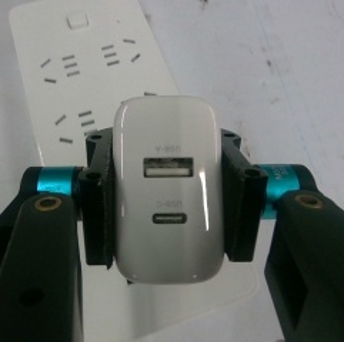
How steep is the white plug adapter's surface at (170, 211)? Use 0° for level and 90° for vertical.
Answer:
18 degrees.
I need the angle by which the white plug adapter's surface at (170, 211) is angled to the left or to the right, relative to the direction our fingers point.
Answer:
Left by 2 degrees.
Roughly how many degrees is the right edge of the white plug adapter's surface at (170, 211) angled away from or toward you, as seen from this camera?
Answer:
Away by 5 degrees.
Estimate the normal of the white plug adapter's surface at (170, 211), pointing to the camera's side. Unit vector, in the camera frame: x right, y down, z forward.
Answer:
(0.09, -0.06, -0.99)
